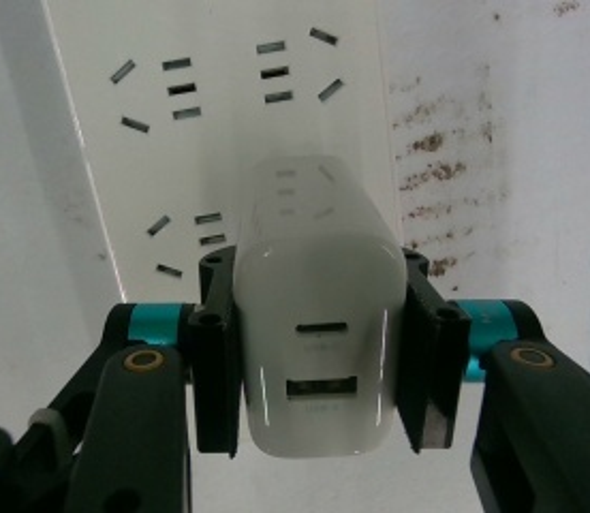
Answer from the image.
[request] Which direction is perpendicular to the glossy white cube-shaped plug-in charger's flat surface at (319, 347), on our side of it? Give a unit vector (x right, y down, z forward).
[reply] x=0.09, y=0.35, z=-0.93
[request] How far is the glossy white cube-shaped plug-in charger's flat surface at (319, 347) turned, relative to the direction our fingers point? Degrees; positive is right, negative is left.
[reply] 1
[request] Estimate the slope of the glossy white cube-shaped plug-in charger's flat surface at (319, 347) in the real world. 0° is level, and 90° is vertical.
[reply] 6°
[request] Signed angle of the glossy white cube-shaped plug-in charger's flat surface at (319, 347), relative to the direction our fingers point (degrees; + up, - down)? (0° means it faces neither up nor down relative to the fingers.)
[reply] -3
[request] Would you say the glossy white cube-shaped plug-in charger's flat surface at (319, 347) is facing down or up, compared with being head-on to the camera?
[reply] Down
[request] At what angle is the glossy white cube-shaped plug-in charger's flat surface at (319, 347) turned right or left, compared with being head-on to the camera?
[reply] 9° right
